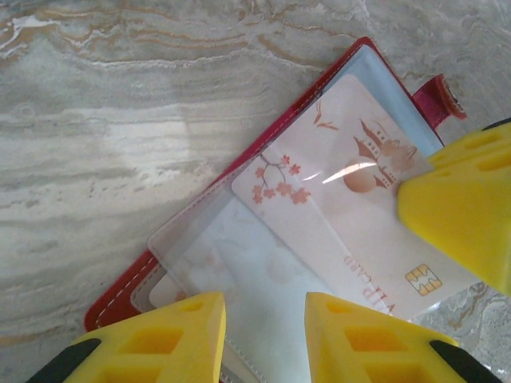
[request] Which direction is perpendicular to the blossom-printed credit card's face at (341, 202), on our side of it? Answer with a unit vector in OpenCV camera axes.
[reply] x=-0.06, y=0.10, z=-0.99
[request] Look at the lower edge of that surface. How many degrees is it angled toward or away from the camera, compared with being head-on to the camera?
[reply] 8° away
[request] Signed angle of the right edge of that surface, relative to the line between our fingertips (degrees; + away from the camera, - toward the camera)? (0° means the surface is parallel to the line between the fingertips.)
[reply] -2
